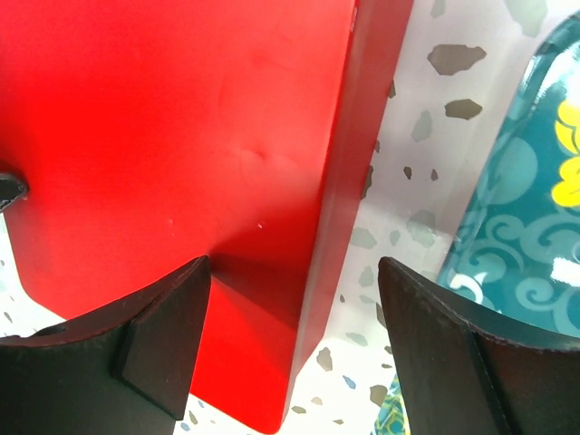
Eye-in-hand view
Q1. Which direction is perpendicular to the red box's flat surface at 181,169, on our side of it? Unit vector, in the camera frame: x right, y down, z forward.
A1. x=-0.45, y=0.35, z=-0.82

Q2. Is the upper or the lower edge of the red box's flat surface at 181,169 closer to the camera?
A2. Upper

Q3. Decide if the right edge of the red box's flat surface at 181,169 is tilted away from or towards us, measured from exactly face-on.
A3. Towards

